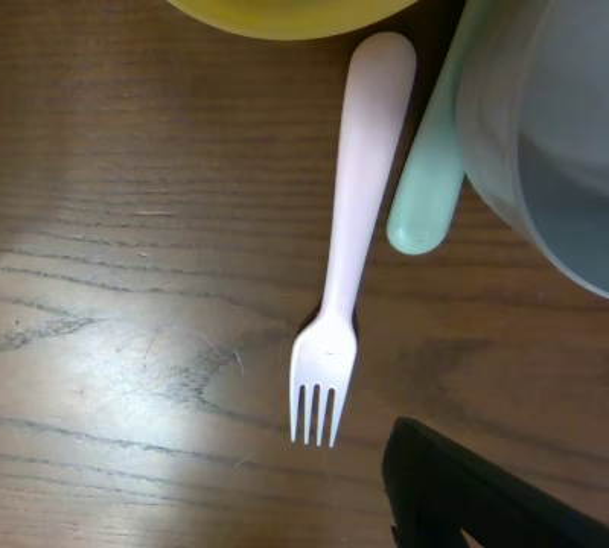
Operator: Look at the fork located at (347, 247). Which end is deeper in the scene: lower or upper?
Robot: The lower end.
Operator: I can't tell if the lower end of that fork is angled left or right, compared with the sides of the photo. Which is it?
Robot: Left.
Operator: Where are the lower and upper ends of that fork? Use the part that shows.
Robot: (308, 445) and (388, 32)
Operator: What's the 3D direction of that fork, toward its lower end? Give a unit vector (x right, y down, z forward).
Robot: x=-0.15, y=0.94, z=0.31
